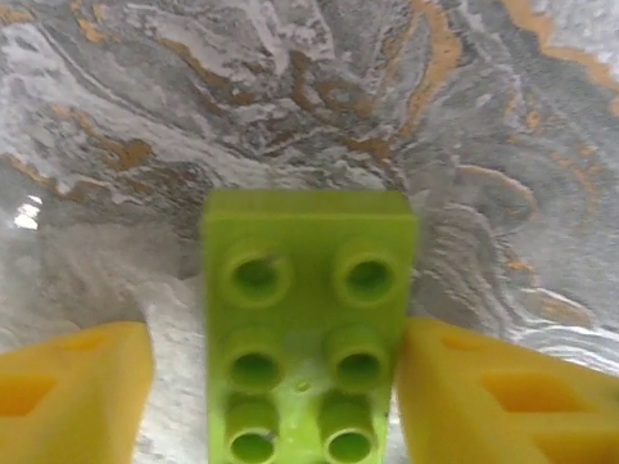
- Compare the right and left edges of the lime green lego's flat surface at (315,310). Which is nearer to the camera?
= left
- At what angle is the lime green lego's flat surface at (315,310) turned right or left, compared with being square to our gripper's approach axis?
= 3° right
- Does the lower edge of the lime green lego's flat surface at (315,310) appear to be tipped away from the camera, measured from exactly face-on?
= yes
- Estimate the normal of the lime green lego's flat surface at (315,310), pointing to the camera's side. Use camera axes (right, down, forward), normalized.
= x=0.12, y=0.47, z=-0.87
